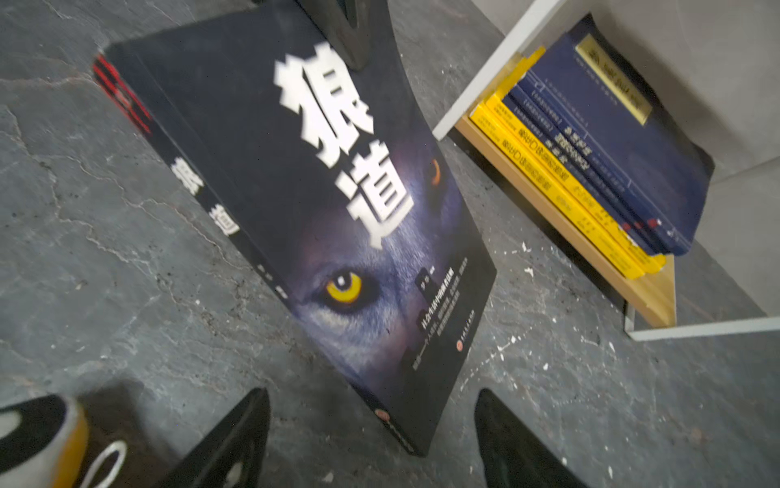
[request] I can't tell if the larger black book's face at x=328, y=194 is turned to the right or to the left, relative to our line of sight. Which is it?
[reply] to the right
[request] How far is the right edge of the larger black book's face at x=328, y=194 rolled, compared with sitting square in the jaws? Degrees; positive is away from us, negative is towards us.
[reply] 42
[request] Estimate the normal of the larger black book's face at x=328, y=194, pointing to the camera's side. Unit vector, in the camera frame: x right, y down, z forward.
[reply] x=0.72, y=-0.10, z=-0.68
